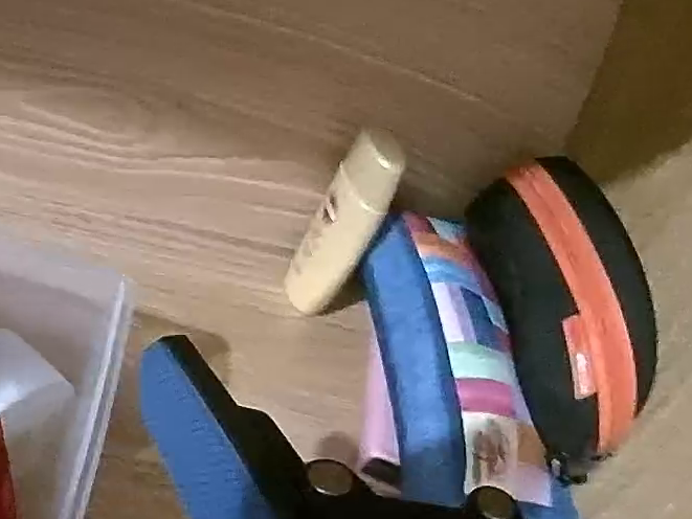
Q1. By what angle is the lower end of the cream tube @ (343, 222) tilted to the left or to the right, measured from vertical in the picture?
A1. 27° to the left

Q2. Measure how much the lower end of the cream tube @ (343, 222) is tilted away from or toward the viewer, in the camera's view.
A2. 30° away from the viewer

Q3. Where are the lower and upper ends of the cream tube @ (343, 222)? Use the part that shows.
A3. (295, 308) and (386, 134)

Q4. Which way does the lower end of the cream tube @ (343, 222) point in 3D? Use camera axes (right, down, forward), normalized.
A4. x=-0.44, y=0.73, z=0.52

